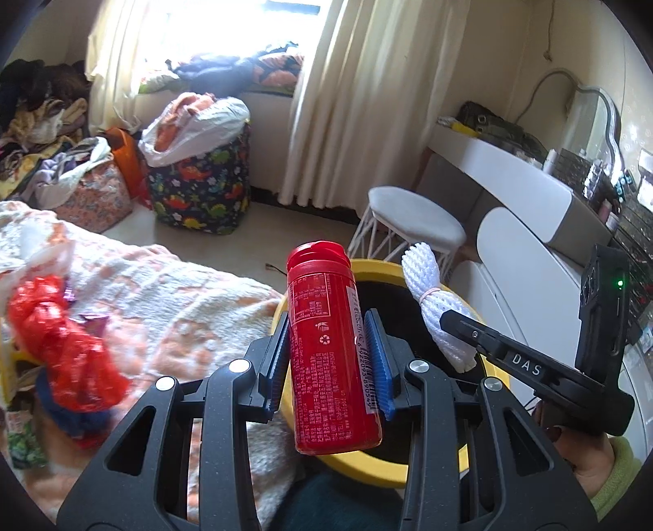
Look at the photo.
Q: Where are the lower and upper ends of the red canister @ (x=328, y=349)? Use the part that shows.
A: (x=337, y=454) and (x=320, y=242)
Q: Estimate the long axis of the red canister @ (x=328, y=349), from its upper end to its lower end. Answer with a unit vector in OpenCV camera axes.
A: x=0.07, y=0.84, z=-0.54
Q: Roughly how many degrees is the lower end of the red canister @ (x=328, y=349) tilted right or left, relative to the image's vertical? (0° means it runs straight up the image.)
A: Right by 5°.
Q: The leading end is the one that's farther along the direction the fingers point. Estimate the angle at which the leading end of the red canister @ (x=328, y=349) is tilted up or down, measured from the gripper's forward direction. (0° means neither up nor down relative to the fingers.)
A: Up by 41°.
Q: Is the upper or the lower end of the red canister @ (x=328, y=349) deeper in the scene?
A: The upper end.
